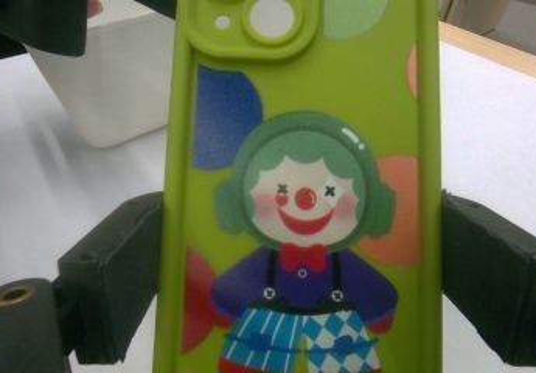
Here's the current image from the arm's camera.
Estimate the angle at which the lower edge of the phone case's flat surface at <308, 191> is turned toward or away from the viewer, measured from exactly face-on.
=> 2° toward the viewer.
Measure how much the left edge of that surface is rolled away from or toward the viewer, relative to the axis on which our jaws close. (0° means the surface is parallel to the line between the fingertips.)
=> 2° away from the viewer.
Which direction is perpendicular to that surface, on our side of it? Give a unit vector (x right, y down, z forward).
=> [-0.03, -0.04, -1.00]
